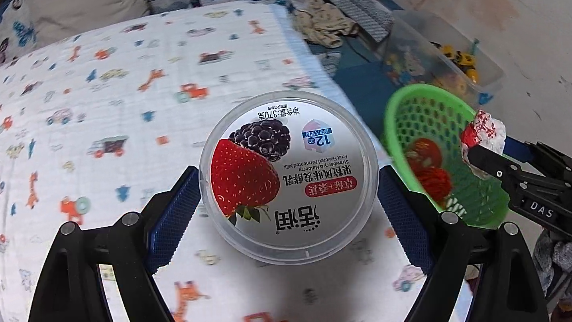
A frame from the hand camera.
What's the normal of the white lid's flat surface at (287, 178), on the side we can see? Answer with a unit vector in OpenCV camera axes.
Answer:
x=0.01, y=-0.27, z=-0.96
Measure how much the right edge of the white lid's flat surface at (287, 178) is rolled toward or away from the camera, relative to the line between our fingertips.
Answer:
0 degrees
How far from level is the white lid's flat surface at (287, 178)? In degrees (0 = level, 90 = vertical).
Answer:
17 degrees
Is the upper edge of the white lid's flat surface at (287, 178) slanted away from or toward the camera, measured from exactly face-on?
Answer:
away from the camera
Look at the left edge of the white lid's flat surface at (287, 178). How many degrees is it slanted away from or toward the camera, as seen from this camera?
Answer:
1 degree toward the camera
